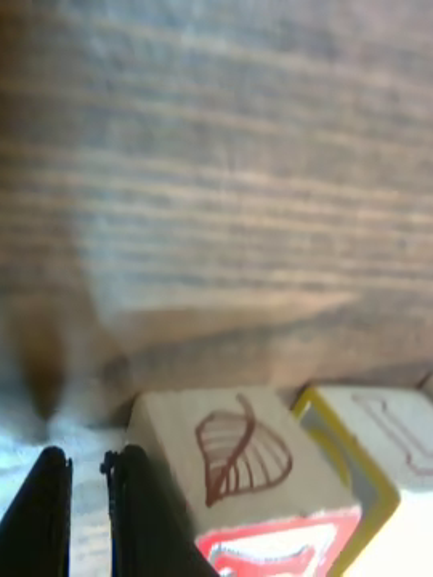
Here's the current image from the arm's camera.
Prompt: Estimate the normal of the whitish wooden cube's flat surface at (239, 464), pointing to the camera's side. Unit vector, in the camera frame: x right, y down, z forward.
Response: (0.24, -0.84, -0.48)

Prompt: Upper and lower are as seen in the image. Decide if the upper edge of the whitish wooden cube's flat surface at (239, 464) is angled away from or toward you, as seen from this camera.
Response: Away from me.

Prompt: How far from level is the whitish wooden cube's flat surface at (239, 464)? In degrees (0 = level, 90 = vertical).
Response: 89 degrees.

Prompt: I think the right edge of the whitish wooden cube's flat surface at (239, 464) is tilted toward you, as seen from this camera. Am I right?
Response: No.

